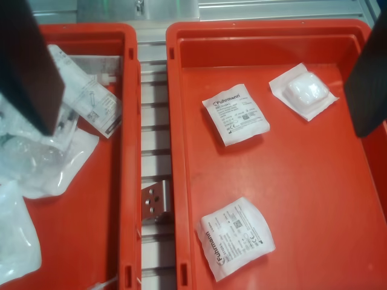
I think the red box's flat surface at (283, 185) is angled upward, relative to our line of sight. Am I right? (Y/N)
Y

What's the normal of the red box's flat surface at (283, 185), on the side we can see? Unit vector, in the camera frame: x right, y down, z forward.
x=0.04, y=-0.44, z=-0.90

